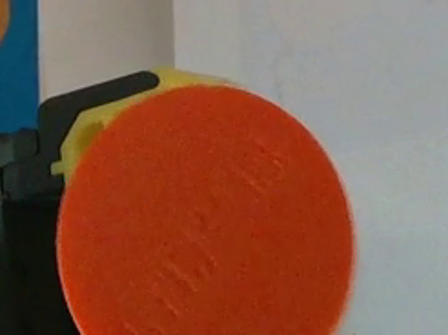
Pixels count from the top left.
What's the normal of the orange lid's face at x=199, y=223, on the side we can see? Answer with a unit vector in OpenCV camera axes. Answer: [0.05, -0.12, -0.99]
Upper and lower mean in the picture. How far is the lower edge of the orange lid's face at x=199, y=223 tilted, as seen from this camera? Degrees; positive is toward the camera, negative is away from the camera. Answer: 3
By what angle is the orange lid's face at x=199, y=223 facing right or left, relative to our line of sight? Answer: 1° right
